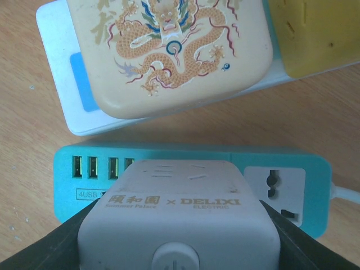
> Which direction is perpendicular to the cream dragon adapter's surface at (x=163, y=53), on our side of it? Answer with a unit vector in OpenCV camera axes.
x=-0.05, y=0.13, z=-0.99
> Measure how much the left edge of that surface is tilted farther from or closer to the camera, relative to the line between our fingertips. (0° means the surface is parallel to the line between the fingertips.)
3 degrees farther
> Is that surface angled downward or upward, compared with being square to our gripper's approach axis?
up
